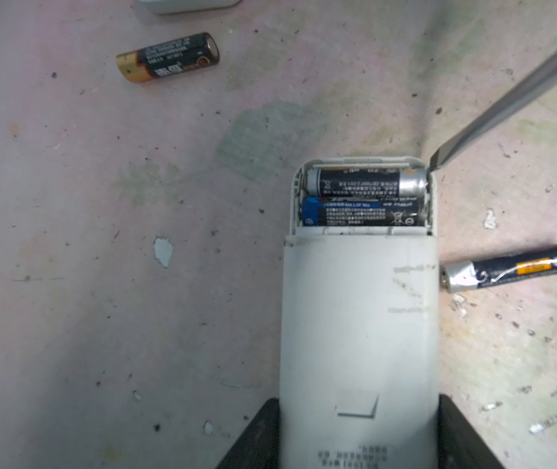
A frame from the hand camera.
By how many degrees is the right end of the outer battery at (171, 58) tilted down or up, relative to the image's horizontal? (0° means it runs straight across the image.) up by 15 degrees
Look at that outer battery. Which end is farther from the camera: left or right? left
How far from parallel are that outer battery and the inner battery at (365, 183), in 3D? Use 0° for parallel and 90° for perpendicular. 10 degrees
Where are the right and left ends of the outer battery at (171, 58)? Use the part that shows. (216, 45) and (121, 72)
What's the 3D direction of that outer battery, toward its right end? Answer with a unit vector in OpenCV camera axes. (0.91, -0.16, -0.38)
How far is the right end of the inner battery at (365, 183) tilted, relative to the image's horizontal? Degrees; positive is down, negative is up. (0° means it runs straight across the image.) 0
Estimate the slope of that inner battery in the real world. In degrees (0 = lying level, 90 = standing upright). 5 degrees
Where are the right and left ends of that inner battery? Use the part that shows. (427, 184) and (305, 183)
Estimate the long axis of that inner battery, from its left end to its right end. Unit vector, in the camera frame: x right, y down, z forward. (0.94, 0.01, -0.34)
